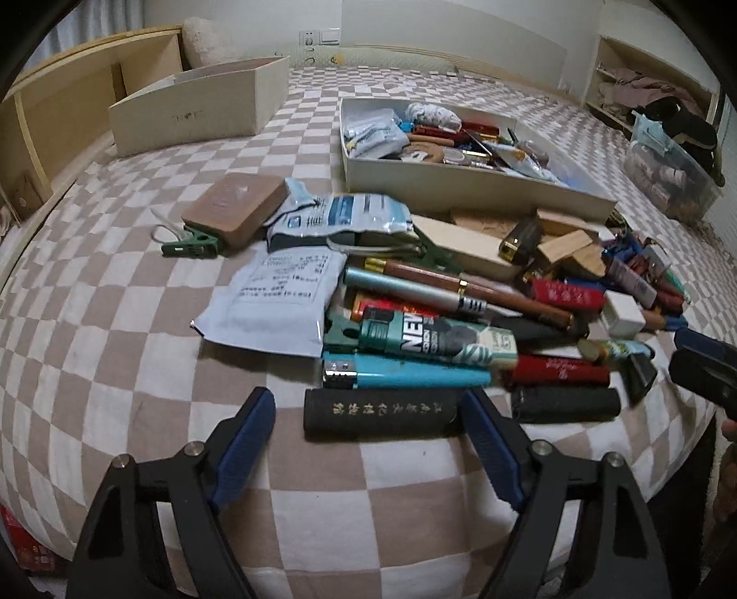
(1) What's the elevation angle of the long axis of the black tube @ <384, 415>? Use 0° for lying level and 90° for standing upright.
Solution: 3°.
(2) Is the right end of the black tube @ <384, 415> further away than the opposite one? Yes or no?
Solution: Yes.
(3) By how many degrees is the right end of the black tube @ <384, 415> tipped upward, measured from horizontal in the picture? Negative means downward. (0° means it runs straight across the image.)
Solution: 2
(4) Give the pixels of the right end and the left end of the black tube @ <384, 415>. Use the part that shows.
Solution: <465, 409> and <302, 415>
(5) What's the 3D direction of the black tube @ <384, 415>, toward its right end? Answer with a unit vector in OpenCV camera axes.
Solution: [0.99, 0.03, 0.13]
